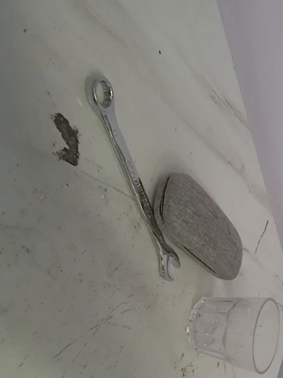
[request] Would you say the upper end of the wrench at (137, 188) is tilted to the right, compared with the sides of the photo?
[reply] no
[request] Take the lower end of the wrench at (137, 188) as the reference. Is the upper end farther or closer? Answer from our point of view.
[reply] closer
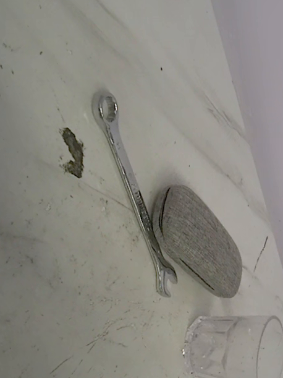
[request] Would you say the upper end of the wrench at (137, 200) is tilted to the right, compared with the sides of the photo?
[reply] no
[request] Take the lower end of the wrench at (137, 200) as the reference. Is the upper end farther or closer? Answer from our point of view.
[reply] closer
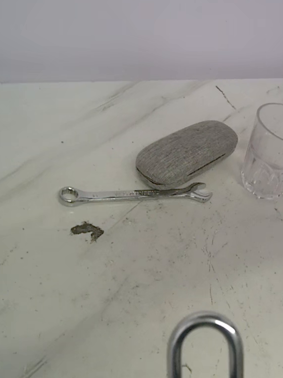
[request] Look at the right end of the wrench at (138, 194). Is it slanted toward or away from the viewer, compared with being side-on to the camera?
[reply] away
